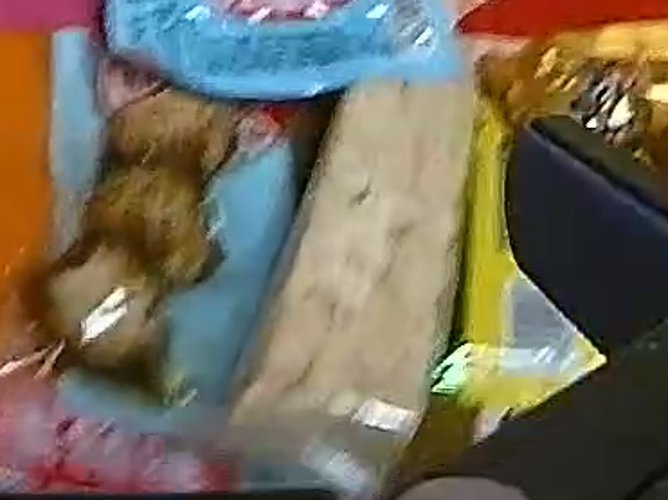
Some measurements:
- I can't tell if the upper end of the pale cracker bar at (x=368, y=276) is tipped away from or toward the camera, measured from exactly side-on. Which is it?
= Away.
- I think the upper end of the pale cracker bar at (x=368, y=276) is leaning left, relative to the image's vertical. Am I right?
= No.
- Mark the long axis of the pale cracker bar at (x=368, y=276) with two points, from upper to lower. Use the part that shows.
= (x=415, y=69) and (x=315, y=480)
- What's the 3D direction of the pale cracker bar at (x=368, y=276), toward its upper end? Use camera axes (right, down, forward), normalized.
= [0.18, -0.70, 0.69]
